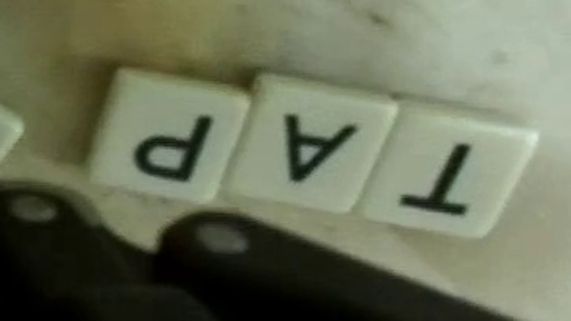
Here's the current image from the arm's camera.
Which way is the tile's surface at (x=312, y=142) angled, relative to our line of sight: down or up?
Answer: Down
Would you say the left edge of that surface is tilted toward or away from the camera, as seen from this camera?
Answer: Toward
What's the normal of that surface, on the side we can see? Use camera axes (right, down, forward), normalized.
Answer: x=0.27, y=0.49, z=-0.83
